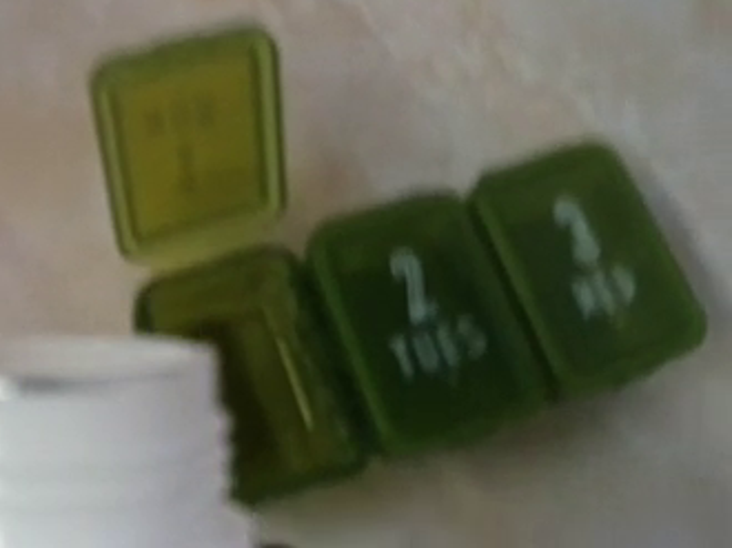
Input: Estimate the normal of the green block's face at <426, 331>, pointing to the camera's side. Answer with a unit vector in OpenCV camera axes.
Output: x=0.16, y=-0.36, z=-0.92
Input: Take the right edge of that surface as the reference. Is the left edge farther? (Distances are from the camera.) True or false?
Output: false
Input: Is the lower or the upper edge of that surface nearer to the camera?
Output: the lower edge
